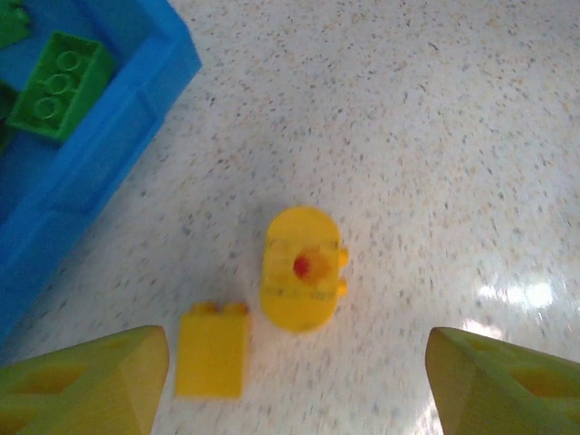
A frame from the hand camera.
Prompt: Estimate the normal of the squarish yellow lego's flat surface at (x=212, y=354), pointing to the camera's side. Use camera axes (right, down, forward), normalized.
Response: x=0.01, y=-0.19, z=-0.98

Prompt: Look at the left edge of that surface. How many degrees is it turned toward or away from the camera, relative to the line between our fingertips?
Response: Toward by 2 degrees.

